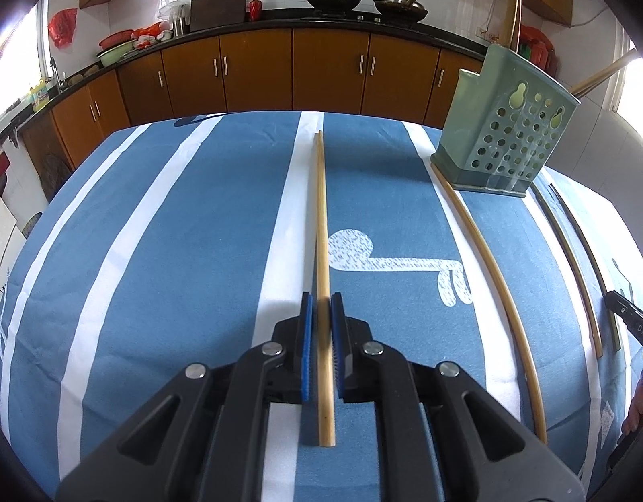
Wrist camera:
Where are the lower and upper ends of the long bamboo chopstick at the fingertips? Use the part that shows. (x=326, y=446) and (x=320, y=130)
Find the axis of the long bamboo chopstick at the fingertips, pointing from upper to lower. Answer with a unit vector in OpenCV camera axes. [0.01, 0.81, -0.59]
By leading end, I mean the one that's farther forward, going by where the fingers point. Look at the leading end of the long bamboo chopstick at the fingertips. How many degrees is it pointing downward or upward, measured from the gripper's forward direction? 36 degrees upward.
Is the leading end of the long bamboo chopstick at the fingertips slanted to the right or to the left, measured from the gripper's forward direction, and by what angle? 1 degree to the left.
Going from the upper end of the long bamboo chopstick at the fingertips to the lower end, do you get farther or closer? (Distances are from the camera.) Closer.
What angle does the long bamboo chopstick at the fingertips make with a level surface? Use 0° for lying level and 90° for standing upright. 0 degrees.
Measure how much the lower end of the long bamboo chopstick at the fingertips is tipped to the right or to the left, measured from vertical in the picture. 1 degree to the right.
